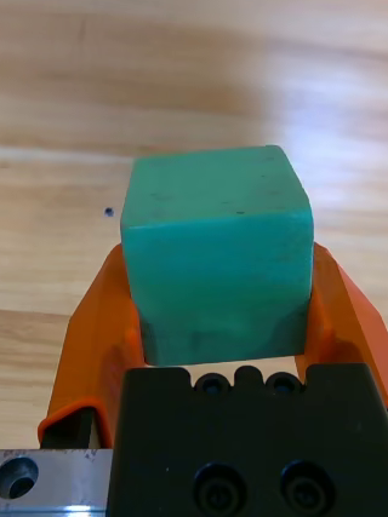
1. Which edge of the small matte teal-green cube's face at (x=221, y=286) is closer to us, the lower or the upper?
Upper.
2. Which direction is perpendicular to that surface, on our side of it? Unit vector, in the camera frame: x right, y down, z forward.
x=0.03, y=0.53, z=-0.85
